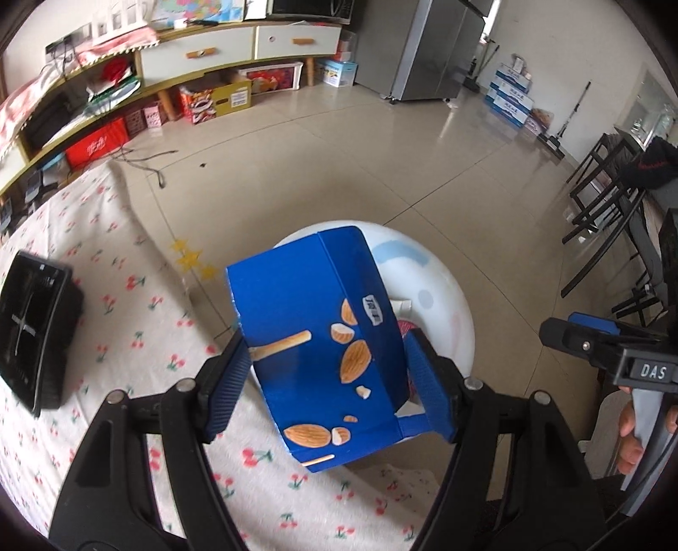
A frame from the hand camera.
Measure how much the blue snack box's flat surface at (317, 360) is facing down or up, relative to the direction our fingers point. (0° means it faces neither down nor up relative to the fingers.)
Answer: 29° up.
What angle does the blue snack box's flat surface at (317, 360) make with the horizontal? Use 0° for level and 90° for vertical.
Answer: 23°.
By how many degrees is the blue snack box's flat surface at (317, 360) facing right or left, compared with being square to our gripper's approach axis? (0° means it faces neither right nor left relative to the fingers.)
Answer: 6° left.
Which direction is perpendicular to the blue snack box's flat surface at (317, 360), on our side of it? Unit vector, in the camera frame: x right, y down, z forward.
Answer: (-0.04, -0.19, -0.98)
